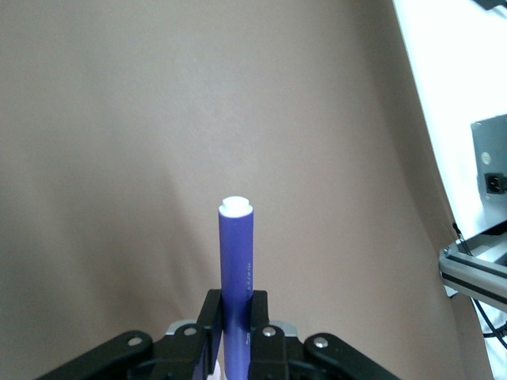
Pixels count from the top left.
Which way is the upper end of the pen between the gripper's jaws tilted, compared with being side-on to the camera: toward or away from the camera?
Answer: toward the camera
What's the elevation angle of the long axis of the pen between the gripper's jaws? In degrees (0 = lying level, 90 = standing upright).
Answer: 10 degrees
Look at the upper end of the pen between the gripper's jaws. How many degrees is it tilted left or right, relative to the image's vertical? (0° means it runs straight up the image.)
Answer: 0 degrees
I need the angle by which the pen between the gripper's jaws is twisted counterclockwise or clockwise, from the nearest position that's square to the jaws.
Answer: clockwise by 2 degrees
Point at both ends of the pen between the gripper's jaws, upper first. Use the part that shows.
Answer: (236, 196) and (237, 379)
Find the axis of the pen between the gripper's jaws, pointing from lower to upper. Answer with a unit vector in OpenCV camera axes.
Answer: [0.01, -0.97, -0.25]
